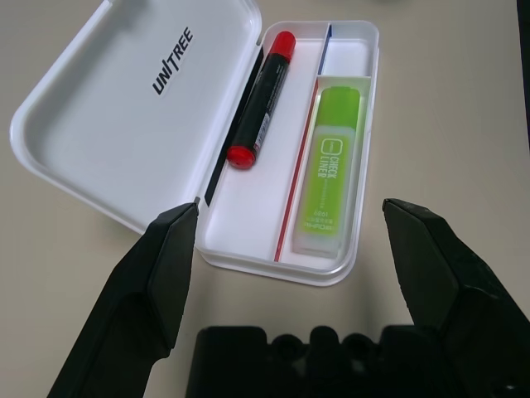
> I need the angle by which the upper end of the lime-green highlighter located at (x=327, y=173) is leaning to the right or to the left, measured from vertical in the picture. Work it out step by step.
Ends: upper (x=341, y=86); lower (x=315, y=256)
Result: right by 9 deg
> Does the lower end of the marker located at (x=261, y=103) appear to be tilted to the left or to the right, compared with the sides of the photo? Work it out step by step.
Ends: lower (x=237, y=168); upper (x=287, y=31)
Result: left
